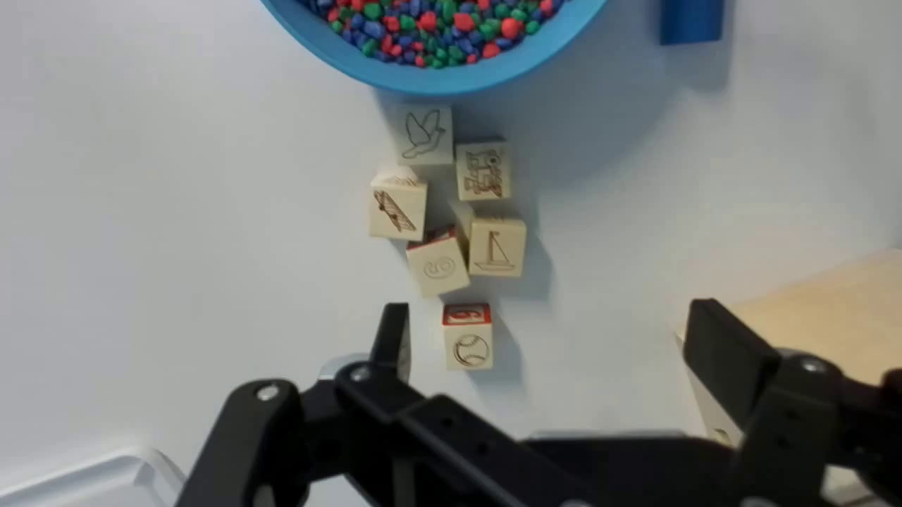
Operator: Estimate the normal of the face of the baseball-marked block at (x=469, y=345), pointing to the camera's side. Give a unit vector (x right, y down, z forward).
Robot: (-0.04, 0.34, -0.94)
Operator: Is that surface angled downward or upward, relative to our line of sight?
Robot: down
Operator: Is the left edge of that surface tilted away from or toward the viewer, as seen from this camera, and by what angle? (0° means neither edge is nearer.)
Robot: 0 degrees
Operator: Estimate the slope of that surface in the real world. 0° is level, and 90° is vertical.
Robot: 1 degree
